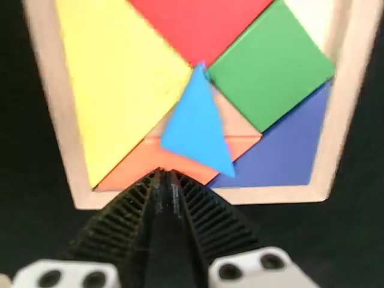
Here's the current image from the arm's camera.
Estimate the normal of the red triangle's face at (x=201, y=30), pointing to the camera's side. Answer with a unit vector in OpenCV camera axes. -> x=0.04, y=0.47, z=-0.88
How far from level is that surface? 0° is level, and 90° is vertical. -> 1 deg
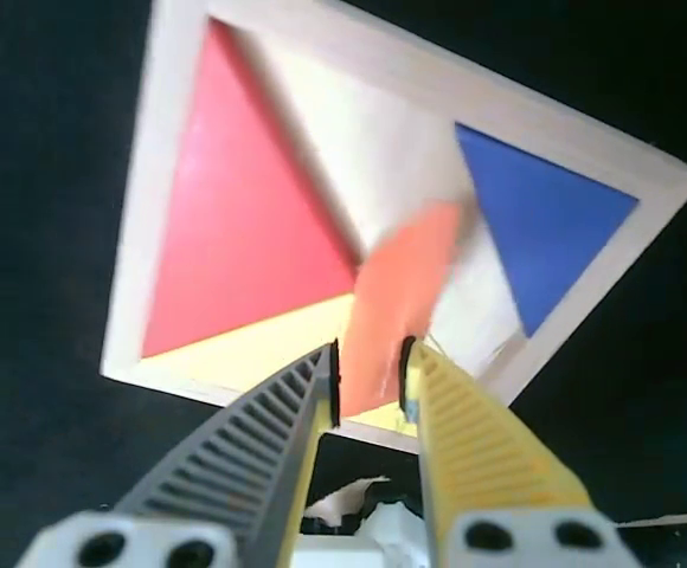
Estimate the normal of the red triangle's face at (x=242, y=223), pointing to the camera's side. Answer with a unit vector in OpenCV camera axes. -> x=-0.07, y=0.64, z=-0.77
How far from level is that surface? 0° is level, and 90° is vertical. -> 1 deg
